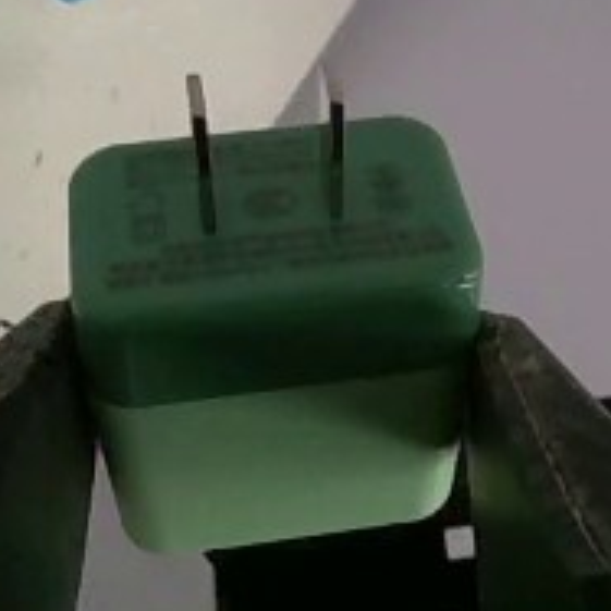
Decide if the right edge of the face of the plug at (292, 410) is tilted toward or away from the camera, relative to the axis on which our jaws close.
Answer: away
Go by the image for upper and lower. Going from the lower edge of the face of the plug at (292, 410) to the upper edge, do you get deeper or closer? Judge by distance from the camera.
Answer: closer
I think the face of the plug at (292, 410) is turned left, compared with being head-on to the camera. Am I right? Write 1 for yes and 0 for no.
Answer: 0
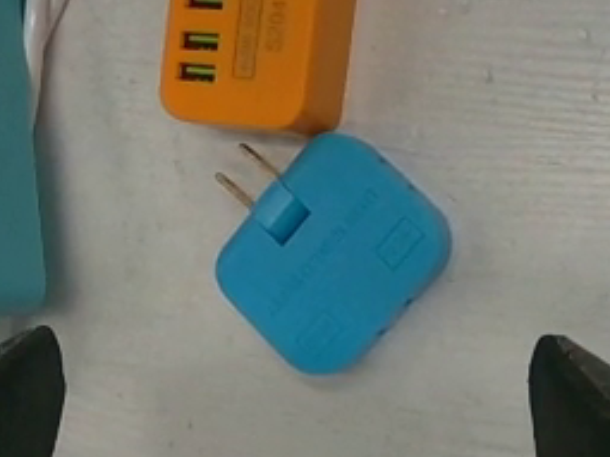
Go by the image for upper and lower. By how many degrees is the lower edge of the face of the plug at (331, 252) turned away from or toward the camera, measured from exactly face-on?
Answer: 0°
